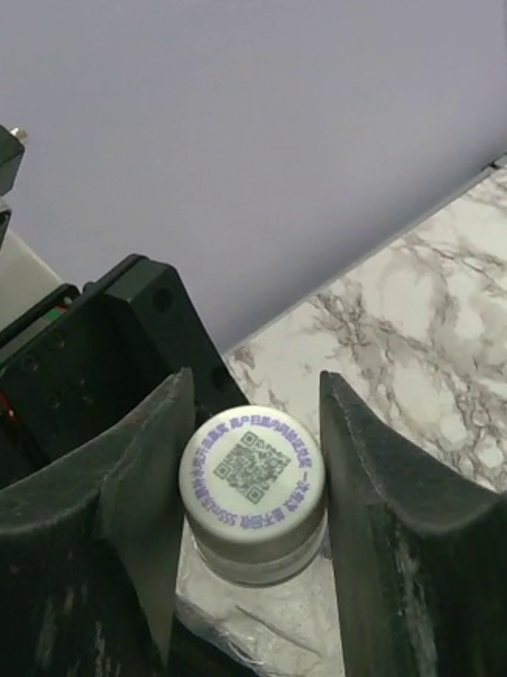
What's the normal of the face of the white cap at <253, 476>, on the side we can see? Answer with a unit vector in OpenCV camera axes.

(-0.09, -0.49, -0.87)

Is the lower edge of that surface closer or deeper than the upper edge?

Closer

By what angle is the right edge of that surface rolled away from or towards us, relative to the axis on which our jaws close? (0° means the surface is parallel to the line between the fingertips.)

2° towards

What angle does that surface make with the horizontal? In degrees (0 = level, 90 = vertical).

18°

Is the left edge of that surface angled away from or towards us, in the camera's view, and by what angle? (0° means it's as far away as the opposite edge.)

5° away

